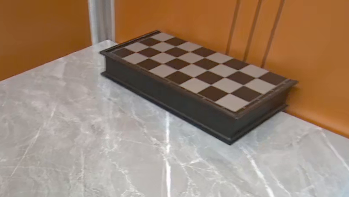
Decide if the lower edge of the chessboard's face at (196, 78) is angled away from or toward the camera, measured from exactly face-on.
toward
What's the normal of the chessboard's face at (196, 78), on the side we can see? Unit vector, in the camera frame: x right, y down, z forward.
[0.07, -0.89, -0.45]
